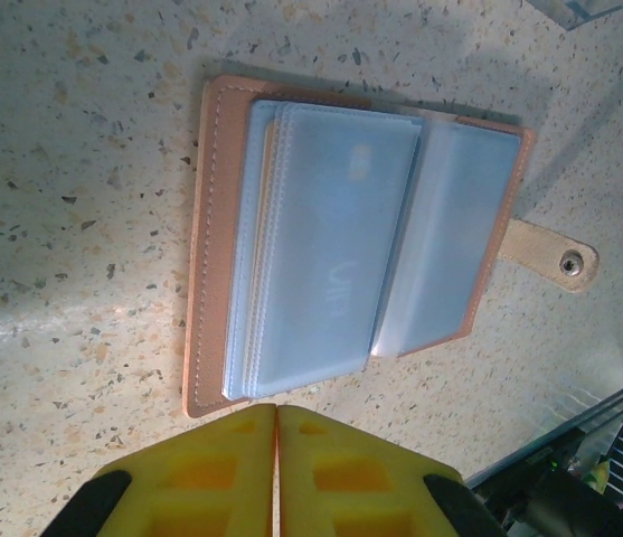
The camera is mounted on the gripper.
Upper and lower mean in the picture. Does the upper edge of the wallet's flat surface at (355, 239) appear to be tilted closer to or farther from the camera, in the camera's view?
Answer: Closer to the camera.
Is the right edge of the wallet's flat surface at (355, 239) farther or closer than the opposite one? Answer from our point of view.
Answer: Farther.
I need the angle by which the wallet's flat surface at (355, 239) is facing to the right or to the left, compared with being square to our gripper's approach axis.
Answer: 35 degrees to the right.
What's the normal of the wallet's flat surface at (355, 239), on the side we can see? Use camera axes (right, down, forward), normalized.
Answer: (0.63, 0.35, -0.69)
